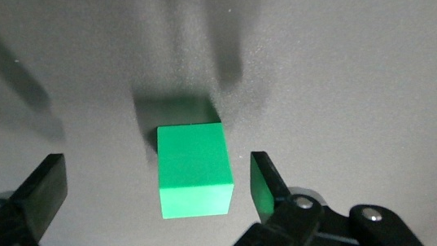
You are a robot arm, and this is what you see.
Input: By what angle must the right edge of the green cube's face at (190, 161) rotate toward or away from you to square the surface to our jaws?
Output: turn it toward me by 1°
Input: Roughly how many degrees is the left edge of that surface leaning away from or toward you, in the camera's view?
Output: toward by 2°
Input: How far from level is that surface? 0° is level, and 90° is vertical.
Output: 86°
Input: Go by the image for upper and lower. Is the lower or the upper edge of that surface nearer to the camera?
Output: lower
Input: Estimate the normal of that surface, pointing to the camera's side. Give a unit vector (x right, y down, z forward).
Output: [0.09, -0.53, -0.84]
